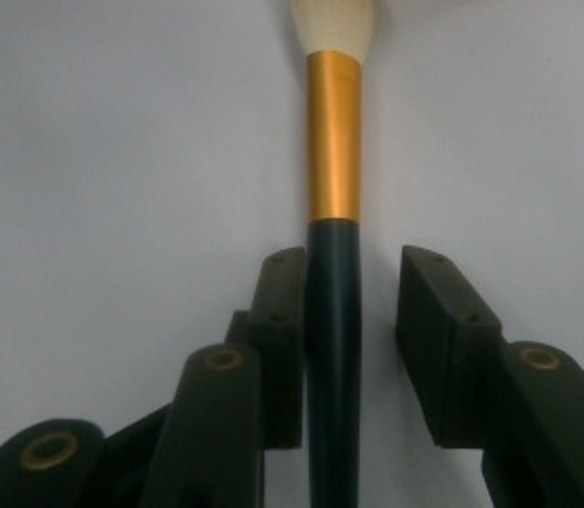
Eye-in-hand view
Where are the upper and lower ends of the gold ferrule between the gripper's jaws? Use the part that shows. <334, 51> and <333, 221>
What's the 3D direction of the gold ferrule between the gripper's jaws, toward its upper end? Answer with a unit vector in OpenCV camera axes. (0.02, -0.98, 0.21)
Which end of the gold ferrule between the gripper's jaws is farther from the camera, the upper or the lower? the upper end
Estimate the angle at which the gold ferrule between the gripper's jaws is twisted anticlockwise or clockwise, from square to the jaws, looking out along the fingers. clockwise by 1°
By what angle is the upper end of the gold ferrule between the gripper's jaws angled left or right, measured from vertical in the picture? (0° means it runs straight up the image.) 0°
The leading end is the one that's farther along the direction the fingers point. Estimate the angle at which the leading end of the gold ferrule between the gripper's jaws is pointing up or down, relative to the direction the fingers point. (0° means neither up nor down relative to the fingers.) up by 60°
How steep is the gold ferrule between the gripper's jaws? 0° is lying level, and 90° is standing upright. 4°
